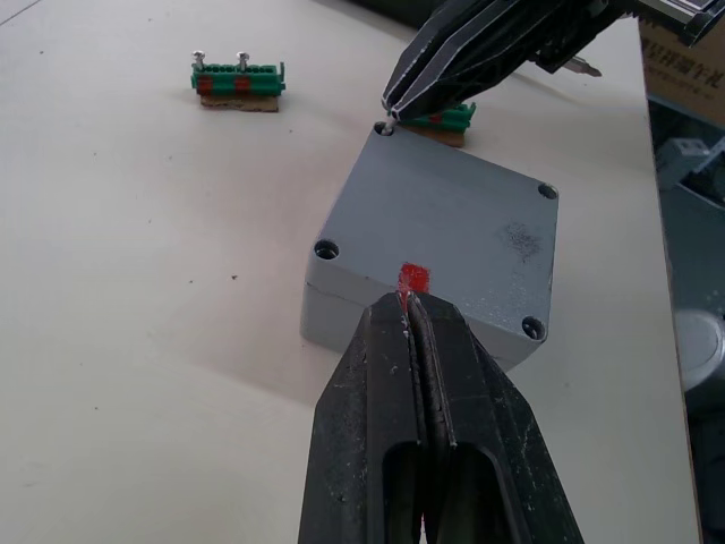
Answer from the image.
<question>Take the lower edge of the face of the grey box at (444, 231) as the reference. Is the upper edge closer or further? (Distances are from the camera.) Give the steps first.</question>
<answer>Normal (right, down, forward): x=0.18, y=-0.53, z=-0.83
Result: Further</answer>
